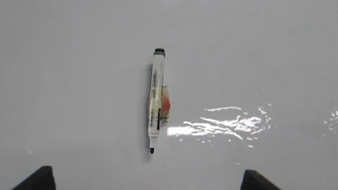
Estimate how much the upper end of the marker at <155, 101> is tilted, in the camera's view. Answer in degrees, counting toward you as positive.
-11
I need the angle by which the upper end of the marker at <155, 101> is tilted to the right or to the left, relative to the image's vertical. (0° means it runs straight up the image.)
5° right.
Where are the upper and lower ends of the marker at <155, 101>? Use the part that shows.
<159, 48> and <151, 153>
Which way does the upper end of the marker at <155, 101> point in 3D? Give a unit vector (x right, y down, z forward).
(0.07, -0.98, 0.21)
